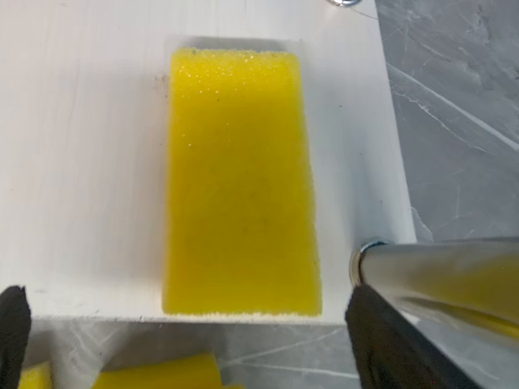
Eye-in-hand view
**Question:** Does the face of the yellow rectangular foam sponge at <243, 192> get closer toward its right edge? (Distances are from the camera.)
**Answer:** No

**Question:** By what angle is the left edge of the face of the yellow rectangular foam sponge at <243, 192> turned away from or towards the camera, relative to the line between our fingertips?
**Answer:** Towards by 2°

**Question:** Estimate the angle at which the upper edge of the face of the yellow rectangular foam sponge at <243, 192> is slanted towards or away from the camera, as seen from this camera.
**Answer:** Away by 7°

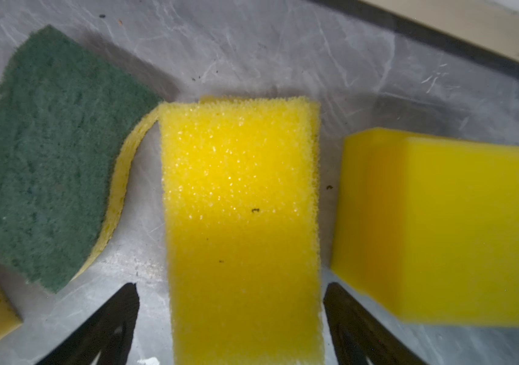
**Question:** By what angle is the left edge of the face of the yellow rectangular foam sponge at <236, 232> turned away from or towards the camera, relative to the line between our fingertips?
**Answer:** Towards by 3°

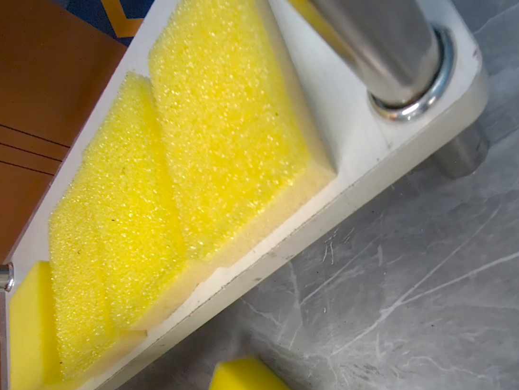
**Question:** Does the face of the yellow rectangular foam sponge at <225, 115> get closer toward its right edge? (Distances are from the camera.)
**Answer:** Yes

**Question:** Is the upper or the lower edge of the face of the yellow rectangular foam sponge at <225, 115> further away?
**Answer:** Upper

